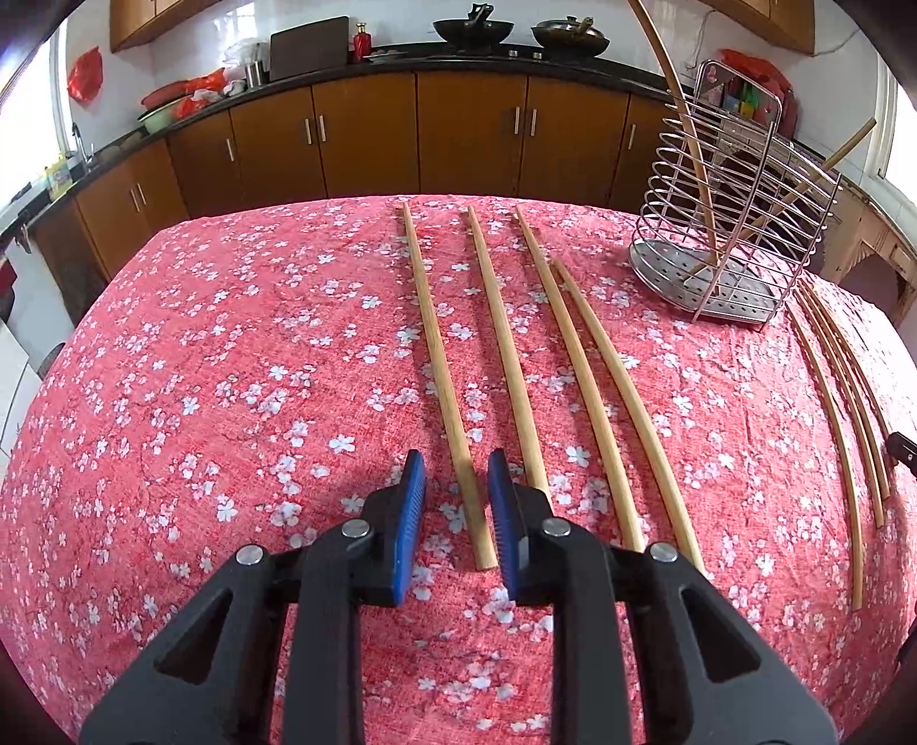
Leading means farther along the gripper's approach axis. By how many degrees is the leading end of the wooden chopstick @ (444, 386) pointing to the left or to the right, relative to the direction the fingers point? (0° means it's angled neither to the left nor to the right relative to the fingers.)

14 degrees left.

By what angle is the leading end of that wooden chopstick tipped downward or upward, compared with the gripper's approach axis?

36 degrees up.

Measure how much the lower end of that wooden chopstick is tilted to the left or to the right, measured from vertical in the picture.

13 degrees right.

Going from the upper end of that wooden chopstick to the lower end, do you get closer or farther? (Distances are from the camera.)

Closer.

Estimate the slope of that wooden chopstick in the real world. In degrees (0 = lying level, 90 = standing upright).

0 degrees.

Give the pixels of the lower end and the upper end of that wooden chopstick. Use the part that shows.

(488, 569) and (404, 202)

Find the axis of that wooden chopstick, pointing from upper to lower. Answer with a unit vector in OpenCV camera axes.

(0.20, 0.77, -0.61)

